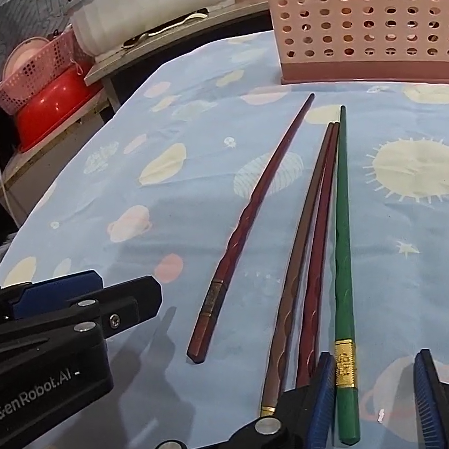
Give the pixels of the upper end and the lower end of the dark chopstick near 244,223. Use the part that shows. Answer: 314,93 and 193,361
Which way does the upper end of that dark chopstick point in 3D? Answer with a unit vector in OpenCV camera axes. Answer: x=0.36, y=-0.72, z=0.59
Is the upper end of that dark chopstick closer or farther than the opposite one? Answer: Farther
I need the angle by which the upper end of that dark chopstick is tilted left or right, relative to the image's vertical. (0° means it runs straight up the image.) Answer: 24° right
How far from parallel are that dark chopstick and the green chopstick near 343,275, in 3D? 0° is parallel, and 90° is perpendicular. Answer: 10°
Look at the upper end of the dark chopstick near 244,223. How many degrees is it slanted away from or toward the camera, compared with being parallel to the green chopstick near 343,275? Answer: 5° toward
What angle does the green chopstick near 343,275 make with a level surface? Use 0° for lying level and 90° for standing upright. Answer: 1°
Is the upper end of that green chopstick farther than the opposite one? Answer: Yes
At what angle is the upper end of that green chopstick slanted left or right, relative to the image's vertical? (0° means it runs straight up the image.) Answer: 1° left
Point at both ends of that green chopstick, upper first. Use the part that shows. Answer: 342,105 and 349,445
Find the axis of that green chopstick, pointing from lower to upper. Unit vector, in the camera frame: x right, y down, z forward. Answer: x=0.21, y=-0.71, z=0.67
